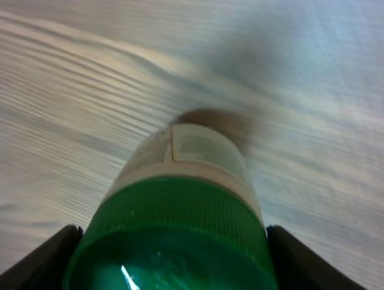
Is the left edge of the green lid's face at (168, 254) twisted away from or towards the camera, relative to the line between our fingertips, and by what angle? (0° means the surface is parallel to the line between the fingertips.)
Away from the camera by 5 degrees
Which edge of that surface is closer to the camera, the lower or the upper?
The upper edge
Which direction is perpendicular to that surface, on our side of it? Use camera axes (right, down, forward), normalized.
(-0.05, 0.30, -0.95)
